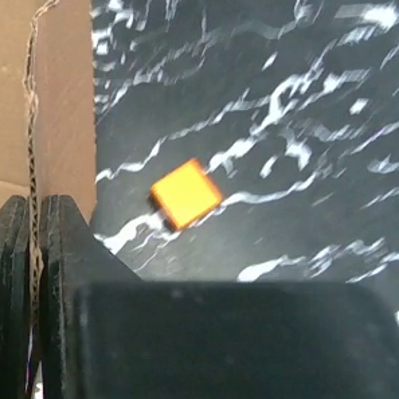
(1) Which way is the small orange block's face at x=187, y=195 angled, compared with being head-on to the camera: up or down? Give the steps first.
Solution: Normal (right, down, forward): x=0.12, y=-0.16, z=-0.98
Result: Up
